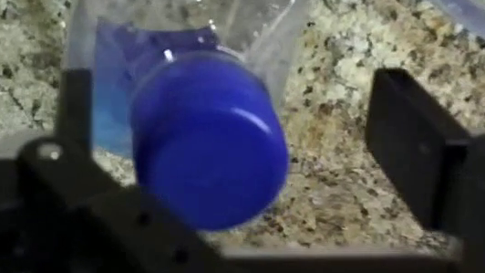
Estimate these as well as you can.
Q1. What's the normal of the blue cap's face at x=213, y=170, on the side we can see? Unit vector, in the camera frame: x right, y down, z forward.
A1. [0.14, 0.49, -0.86]

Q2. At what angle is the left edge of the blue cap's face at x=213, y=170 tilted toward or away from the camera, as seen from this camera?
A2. 7 degrees toward the camera

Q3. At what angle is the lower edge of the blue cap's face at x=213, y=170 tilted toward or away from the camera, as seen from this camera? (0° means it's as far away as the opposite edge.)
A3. 33 degrees away from the camera

